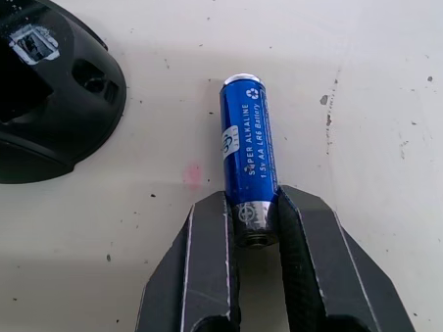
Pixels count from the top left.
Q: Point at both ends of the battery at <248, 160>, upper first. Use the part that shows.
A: <239, 74> and <257, 246>
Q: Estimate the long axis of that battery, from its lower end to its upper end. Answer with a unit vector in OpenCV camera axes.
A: [-0.06, -0.88, 0.48]
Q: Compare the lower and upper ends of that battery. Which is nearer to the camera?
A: the lower end
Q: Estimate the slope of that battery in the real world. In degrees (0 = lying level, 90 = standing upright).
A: 1 degree
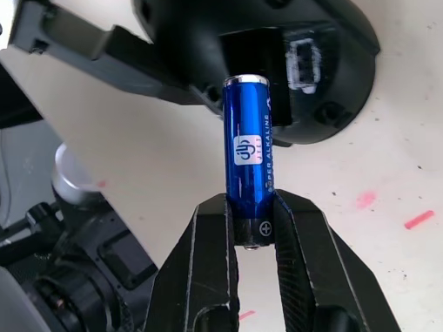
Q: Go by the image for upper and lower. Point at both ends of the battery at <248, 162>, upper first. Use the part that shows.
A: <242, 74> and <254, 247>
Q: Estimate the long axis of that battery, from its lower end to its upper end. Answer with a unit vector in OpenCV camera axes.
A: [-0.05, -0.97, 0.22]
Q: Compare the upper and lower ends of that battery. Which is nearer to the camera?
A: the lower end
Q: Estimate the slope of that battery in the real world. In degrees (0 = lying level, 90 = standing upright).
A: 25 degrees
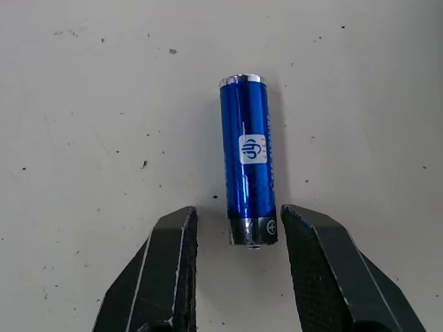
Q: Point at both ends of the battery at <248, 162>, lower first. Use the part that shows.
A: <255, 247> and <240, 74>
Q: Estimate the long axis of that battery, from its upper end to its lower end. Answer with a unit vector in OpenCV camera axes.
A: [0.09, 0.99, -0.10]
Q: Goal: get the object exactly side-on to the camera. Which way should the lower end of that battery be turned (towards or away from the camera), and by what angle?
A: turn it 6 degrees away from the camera
